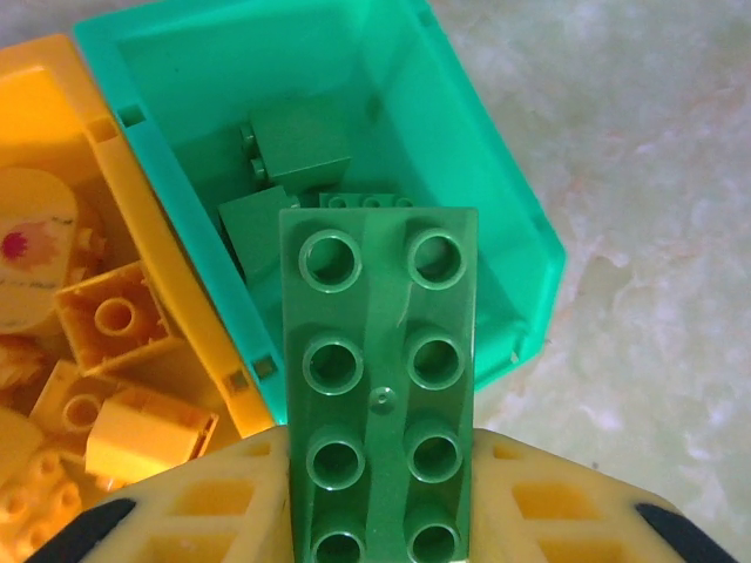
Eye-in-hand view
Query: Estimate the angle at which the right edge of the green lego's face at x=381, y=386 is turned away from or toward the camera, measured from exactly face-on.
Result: Away by 5 degrees
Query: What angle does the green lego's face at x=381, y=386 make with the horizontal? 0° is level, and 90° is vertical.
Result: 16 degrees
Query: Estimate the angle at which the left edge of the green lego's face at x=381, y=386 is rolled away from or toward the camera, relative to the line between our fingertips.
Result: Toward by 5 degrees
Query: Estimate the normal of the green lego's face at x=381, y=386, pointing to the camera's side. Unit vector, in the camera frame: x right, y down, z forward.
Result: x=0.07, y=0.07, z=-1.00
